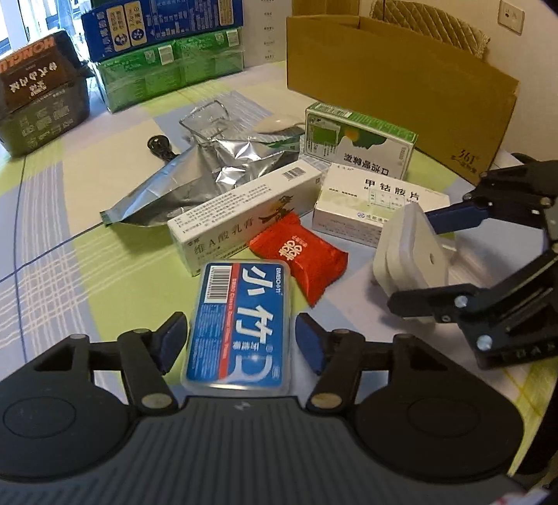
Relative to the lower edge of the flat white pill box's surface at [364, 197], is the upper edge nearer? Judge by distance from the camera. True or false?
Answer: false
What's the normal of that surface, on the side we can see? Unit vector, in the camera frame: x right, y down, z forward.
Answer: x=0.03, y=-0.62, z=-0.78
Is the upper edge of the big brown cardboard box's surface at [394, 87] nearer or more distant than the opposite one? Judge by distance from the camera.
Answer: nearer
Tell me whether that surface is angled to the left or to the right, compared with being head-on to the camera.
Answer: left
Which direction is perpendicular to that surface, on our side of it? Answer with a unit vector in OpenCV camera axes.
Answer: x=-0.73, y=0.56, z=-0.40
